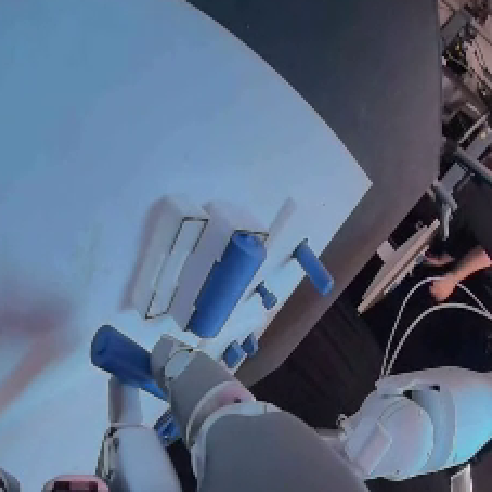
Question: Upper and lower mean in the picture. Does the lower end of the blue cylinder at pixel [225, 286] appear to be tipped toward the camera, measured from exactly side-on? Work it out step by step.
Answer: Ends: lower [196, 335]; upper [255, 236]
Axis, upper to lower (right, down, forward): [-0.54, 0.74, 0.41]
Result: Nope

